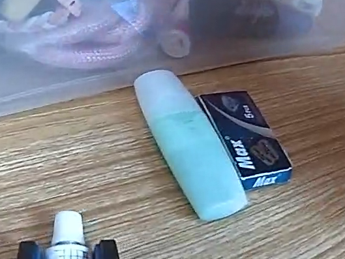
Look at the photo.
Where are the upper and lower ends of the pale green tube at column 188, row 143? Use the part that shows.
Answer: column 146, row 71 and column 227, row 217
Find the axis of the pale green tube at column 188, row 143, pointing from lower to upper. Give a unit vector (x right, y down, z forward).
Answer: [-0.40, -0.73, 0.55]
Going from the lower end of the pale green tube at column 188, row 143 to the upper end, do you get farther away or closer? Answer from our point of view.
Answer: farther away
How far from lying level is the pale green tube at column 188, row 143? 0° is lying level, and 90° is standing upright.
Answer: 1 deg
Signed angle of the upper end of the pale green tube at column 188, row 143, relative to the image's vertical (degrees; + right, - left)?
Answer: -29
